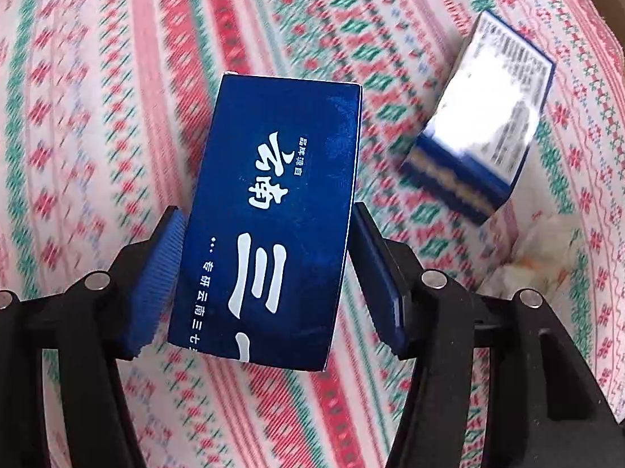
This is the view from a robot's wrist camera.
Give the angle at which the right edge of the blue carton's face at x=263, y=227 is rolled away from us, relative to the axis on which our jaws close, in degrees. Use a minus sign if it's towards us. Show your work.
Normal (right, down, forward): (0.01, -0.10, -0.99)
Line between the fingertips: (0.99, -0.02, 0.15)
Result: -8
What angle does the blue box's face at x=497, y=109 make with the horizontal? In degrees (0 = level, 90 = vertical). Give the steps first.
Normal (right, down, forward): (0.06, 0.05, -1.00)
Up: (0.07, 0.03, -1.00)
Result: 1 deg
